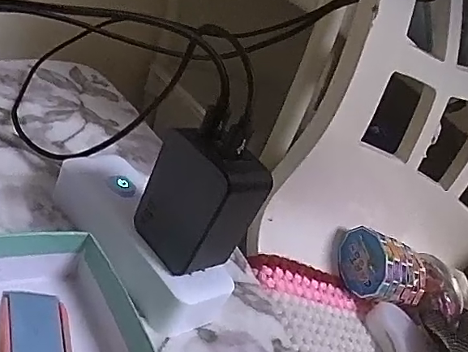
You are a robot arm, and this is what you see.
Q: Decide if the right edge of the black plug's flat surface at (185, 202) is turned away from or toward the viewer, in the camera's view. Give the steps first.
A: Normal (right, down, forward): x=-0.58, y=0.11, z=-0.81
Result: toward
